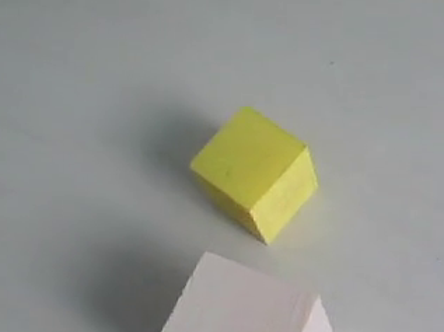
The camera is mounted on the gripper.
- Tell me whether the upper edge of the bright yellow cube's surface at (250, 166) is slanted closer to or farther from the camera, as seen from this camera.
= farther
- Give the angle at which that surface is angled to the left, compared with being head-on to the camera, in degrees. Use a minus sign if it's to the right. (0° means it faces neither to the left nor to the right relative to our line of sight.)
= 16
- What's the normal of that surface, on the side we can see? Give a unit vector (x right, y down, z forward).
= (-0.28, -0.48, -0.83)
